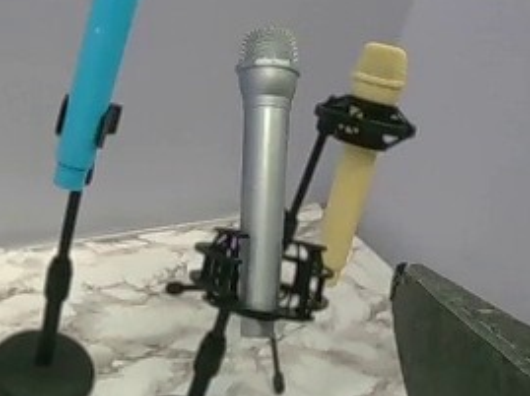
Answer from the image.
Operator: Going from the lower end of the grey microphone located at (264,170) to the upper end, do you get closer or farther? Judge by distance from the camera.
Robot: farther
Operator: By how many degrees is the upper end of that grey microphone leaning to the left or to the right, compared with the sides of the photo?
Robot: right by 2 degrees
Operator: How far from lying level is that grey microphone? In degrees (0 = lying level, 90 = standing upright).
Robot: 49 degrees
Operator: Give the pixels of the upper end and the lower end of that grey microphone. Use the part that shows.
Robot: (269,28) and (258,310)
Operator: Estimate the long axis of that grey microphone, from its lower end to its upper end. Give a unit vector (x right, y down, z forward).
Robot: (0.04, -0.99, 0.15)
